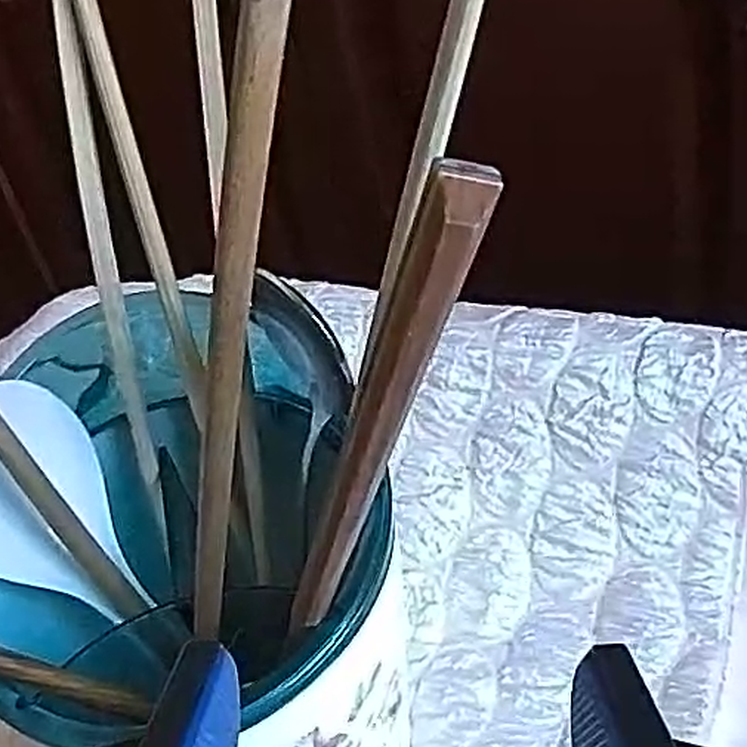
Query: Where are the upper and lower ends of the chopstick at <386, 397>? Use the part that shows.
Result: <468, 160> and <304, 634>
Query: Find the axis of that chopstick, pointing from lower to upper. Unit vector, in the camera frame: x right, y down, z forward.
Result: (0.24, -0.75, -0.62)
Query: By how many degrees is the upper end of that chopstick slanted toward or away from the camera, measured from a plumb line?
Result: Toward the camera by 4 degrees
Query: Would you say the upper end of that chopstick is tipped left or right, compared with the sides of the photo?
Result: Right
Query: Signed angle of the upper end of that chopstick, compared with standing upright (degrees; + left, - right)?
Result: -26
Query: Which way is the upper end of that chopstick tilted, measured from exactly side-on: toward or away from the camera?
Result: Toward the camera
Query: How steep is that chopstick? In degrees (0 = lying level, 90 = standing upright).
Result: 64 degrees
